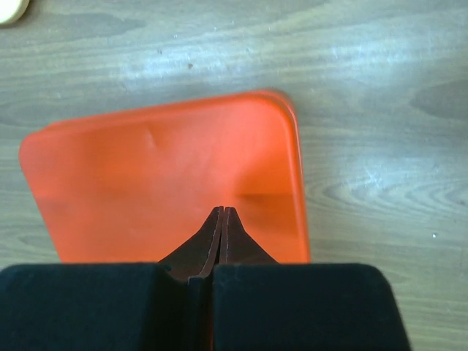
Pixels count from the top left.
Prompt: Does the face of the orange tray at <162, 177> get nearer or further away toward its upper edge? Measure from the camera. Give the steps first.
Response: Normal (right, down, forward): x=-0.22, y=0.28, z=-0.93
Result: Nearer

